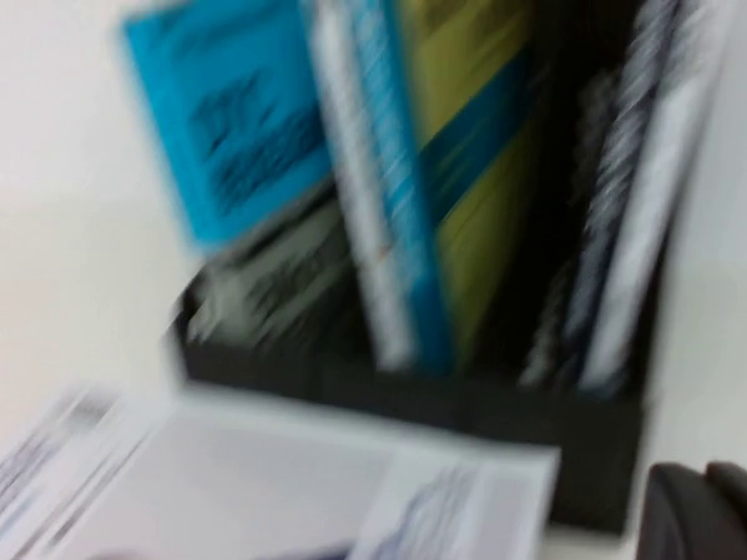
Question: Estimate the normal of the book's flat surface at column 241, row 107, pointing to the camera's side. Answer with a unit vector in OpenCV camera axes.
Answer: (0.81, 0.14, -0.57)

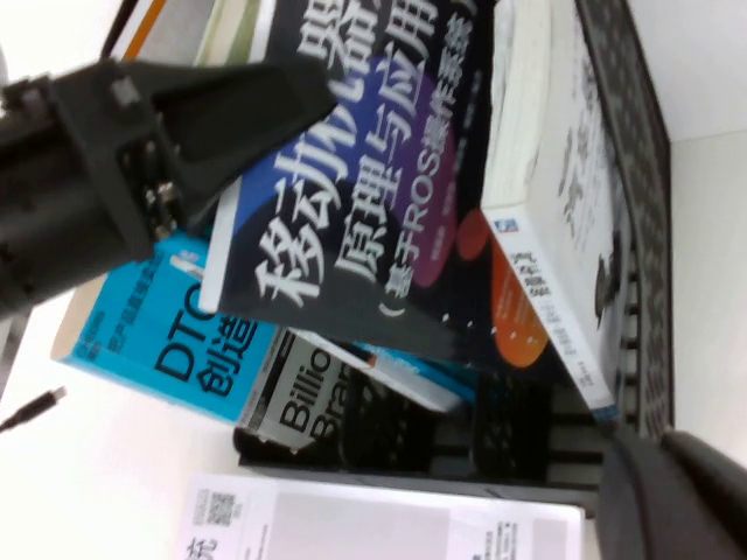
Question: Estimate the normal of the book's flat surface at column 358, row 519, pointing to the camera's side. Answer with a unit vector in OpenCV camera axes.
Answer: (-0.49, -0.38, -0.78)

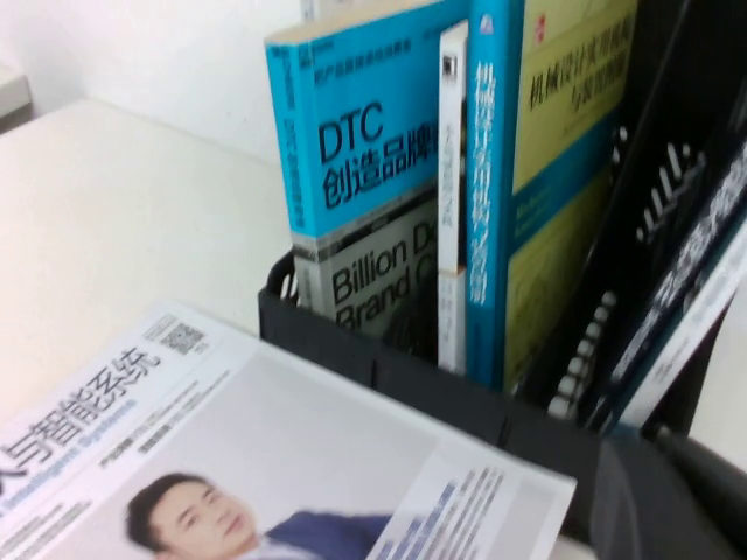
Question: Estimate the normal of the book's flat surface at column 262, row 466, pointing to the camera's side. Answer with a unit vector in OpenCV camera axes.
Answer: (0.05, -0.77, -0.64)

